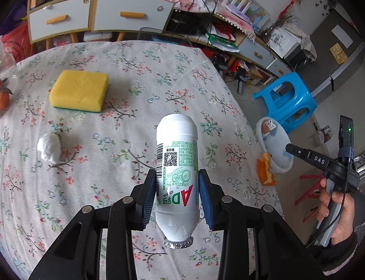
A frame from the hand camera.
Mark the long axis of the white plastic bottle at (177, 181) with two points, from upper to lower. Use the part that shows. (177, 113) and (178, 248)
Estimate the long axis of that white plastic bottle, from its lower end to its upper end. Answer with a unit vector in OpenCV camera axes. (-0.02, -0.94, 0.35)
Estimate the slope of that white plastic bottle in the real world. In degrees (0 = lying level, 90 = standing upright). 4 degrees
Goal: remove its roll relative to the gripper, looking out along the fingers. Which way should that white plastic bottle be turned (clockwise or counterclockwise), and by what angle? turn it clockwise by 1 degree
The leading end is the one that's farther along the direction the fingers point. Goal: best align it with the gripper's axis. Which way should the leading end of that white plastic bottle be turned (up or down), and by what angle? turn it down by 53 degrees
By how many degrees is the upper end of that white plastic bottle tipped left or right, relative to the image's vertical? 0 degrees
